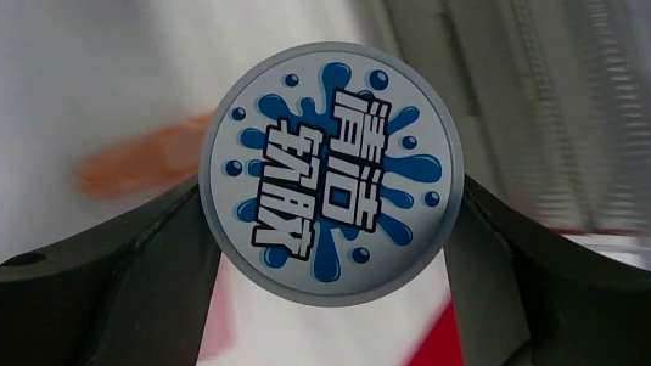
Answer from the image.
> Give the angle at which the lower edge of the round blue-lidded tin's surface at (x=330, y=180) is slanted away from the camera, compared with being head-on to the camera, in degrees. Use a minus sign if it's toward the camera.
-3
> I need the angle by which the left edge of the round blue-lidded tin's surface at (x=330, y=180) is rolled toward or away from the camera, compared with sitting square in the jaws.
Toward by 6°.
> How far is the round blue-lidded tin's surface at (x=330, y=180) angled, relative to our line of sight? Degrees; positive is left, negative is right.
-3
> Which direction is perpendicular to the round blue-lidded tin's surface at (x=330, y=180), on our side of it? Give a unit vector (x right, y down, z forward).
(0.04, -0.05, -1.00)
